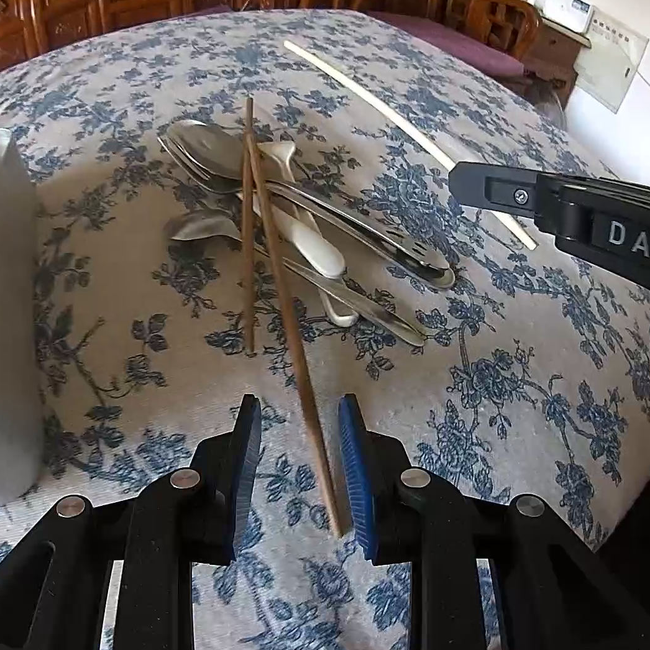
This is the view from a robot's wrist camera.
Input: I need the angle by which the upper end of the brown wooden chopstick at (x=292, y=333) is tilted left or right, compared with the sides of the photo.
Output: 12° left
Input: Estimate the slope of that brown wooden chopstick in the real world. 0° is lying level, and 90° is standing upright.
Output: 6°
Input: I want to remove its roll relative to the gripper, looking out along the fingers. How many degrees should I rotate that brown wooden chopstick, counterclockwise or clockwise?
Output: turn it 16° clockwise
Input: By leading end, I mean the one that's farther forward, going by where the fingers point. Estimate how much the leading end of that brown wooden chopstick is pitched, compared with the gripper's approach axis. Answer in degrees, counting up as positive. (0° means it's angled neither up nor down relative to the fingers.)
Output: 47
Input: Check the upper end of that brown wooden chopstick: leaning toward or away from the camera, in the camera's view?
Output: away
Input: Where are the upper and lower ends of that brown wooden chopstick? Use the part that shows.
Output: (x=249, y=129) and (x=338, y=537)
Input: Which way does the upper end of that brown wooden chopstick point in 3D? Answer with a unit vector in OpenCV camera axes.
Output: (-0.23, -0.89, 0.40)
